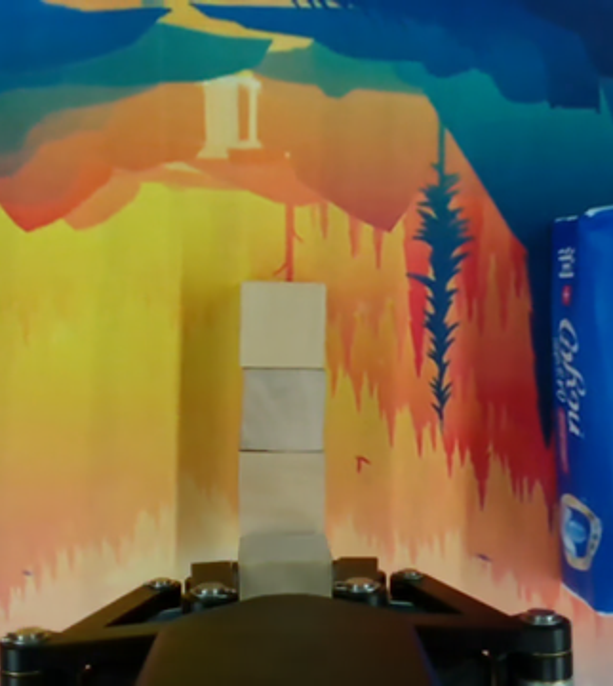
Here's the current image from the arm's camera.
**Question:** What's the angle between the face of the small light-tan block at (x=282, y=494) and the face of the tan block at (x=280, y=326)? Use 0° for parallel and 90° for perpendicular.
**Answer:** 4 degrees

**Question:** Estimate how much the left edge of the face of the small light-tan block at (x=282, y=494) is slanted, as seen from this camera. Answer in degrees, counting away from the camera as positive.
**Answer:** 0

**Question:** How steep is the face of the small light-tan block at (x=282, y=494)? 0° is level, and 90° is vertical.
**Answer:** 4 degrees

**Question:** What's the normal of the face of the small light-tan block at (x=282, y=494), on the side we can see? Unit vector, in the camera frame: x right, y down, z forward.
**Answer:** [0.04, 0.05, -1.00]

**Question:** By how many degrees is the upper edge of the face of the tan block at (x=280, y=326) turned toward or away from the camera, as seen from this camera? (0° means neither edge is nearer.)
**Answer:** away by 1 degree

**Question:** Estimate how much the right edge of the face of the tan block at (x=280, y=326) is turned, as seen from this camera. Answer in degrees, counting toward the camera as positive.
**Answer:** -2

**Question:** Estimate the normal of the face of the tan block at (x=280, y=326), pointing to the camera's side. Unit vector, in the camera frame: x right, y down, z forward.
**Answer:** [0.06, -0.01, -1.00]

